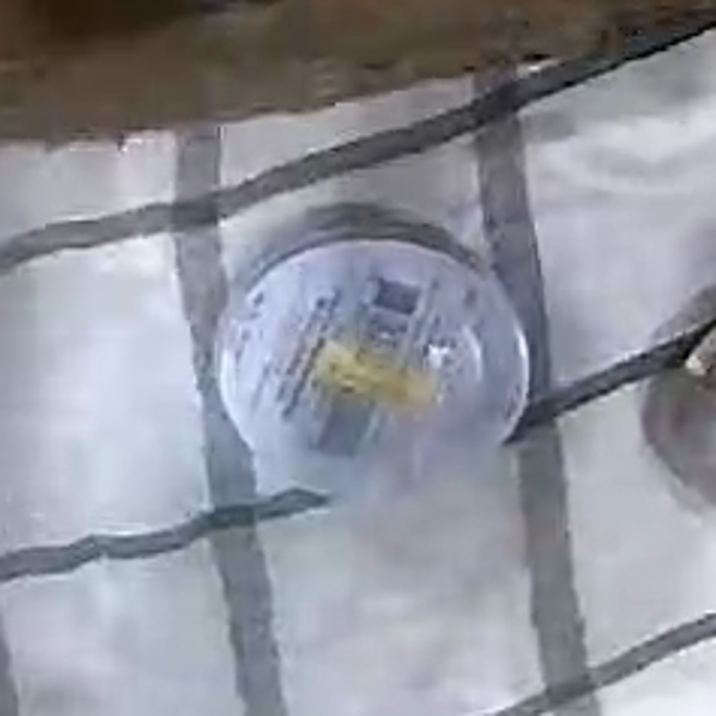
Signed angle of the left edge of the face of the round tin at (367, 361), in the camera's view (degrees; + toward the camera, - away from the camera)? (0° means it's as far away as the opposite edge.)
3
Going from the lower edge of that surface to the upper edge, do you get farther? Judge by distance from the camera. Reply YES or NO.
NO
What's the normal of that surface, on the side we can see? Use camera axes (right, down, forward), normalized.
x=0.05, y=0.22, z=-0.97
